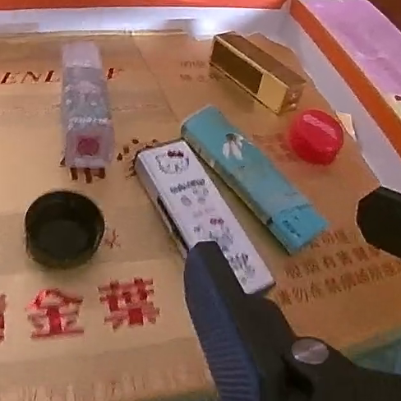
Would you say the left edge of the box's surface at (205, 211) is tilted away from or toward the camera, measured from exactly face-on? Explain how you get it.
Normal (right, down, forward): [0.26, -0.57, -0.78]
Result: Toward

